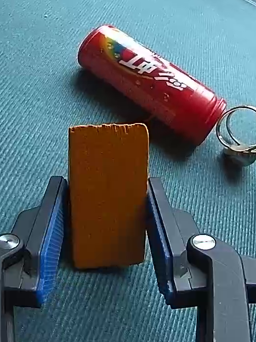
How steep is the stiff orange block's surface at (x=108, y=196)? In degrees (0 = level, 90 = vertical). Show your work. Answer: Normal (right, down, forward): x=0.18, y=0.25, z=-0.95
Up: x=0.32, y=-0.50, z=-0.81
Result: 45°
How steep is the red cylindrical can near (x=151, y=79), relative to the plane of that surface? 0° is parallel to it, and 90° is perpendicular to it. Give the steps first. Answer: Ends: left (x=85, y=37); right (x=215, y=124)
Axis, right to left (right, down, forward): x=-0.80, y=-0.60, z=0.06
Other normal: x=0.18, y=0.25, z=-0.95
Result: 20°
